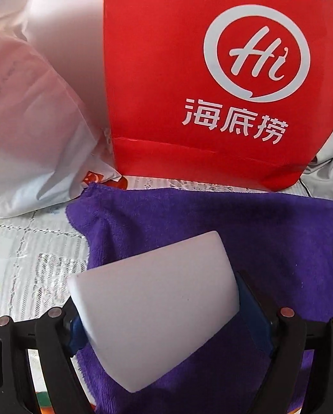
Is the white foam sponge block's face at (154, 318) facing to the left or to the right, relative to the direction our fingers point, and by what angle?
28° to the right

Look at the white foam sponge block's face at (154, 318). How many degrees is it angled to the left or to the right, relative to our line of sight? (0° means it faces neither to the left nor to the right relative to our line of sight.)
21° to the right

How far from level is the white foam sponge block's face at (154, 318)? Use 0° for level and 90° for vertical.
22°

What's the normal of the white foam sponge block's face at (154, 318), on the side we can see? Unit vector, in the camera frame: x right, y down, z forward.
[0.40, -0.32, -0.86]

